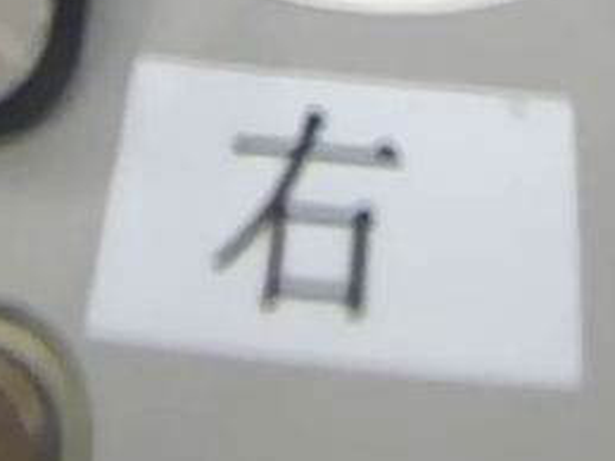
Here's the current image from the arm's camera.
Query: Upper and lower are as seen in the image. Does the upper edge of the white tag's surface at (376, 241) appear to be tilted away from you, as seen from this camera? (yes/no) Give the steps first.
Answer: Normal (right, down, forward): [-0.03, -0.15, -0.99]
Result: Yes.
